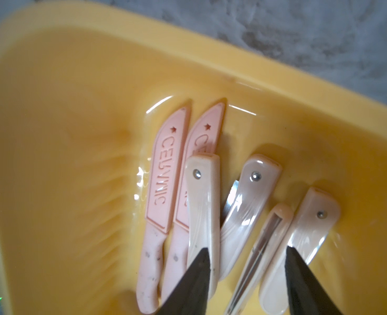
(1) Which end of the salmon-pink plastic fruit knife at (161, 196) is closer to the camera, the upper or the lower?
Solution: Upper
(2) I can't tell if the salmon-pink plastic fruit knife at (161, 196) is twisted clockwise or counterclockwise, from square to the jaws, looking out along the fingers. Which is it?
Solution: CW
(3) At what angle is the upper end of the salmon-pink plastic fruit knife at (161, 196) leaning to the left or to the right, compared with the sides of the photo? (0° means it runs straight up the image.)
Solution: Right by 9 degrees
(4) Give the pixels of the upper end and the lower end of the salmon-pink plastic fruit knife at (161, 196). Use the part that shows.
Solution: (176, 103) and (143, 314)
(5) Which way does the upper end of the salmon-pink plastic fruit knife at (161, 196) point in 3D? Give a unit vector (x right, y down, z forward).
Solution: [0.18, -0.92, -0.35]
